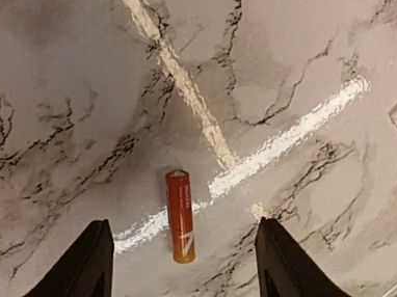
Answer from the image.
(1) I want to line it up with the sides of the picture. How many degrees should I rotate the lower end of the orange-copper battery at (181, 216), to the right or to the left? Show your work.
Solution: Ends: lower (185, 263); upper (176, 169)
Result: turn it 5 degrees left
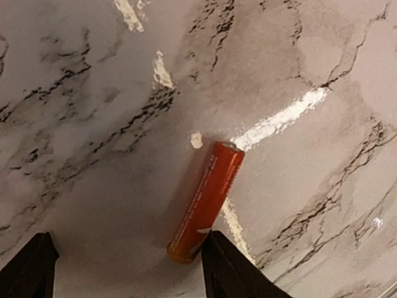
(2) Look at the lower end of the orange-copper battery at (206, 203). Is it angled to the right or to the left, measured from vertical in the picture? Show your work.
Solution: Ends: lower (176, 262); upper (231, 143)
Result: left
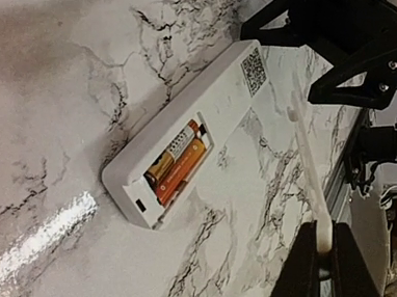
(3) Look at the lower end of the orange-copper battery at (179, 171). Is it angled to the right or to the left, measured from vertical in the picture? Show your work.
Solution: Ends: lower (157, 201); upper (202, 142)
Result: left
